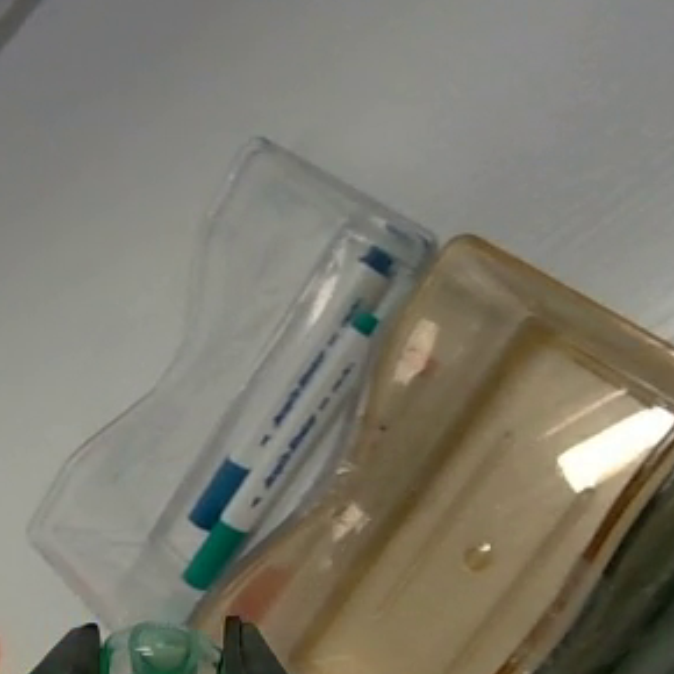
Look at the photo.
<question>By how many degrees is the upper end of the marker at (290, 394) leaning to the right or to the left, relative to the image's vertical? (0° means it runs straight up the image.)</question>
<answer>to the right by 35 degrees</answer>
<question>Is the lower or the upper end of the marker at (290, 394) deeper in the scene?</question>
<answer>the lower end</answer>
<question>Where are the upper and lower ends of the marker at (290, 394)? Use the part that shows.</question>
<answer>(388, 254) and (198, 528)</answer>
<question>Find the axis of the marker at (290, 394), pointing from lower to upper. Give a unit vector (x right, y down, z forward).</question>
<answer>[0.57, -0.82, -0.09]</answer>
